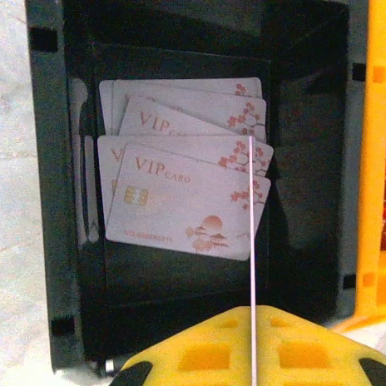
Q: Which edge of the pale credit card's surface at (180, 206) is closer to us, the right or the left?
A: left
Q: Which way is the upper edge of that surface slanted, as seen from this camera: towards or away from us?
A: towards
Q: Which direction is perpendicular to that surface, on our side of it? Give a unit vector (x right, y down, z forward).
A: (0.18, 0.16, -0.97)
